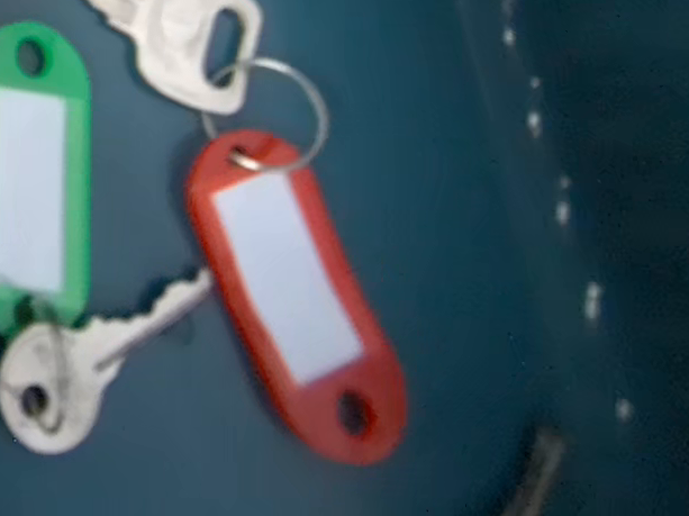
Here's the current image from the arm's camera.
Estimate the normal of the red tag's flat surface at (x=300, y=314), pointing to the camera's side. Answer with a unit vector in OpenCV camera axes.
[0.57, 0.11, -0.82]

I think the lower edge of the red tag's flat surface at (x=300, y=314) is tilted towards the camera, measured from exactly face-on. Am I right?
Nope

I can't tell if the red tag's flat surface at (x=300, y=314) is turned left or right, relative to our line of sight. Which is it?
Right

